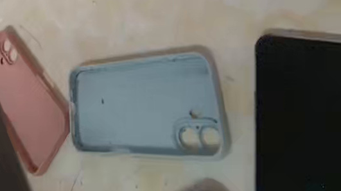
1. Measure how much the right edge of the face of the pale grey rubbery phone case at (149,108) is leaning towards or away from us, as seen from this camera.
33° towards us
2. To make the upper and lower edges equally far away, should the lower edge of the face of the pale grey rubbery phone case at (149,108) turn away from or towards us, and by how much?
turn it 6° away from us
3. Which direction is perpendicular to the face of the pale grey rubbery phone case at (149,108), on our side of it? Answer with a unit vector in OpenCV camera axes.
x=-0.51, y=-0.10, z=-0.86
